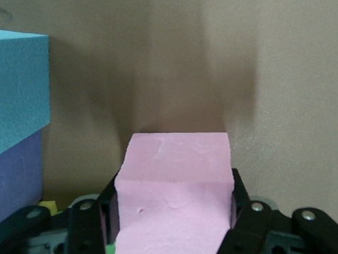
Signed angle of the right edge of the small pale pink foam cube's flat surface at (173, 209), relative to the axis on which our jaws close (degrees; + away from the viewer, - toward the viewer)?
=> -1
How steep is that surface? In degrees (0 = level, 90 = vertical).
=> 2°
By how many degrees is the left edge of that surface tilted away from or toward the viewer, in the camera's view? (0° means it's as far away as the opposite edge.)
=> away from the viewer by 6°
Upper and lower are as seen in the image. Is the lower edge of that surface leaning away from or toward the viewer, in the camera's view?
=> away from the viewer
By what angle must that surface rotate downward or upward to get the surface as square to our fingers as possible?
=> turn it upward by 6°
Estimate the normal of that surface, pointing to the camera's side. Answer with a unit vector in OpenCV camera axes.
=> [-0.11, 0.33, -0.94]
